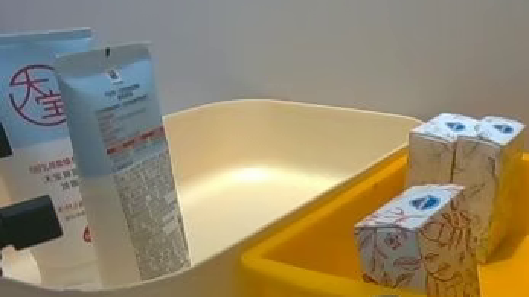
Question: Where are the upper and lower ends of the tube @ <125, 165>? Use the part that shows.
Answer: <97, 46> and <152, 278>

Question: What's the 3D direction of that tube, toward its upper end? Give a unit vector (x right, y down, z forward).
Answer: x=-0.14, y=-0.97, z=-0.20

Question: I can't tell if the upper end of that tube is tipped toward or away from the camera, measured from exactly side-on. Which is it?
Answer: Toward the camera.

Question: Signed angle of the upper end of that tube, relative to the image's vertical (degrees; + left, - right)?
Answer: 13

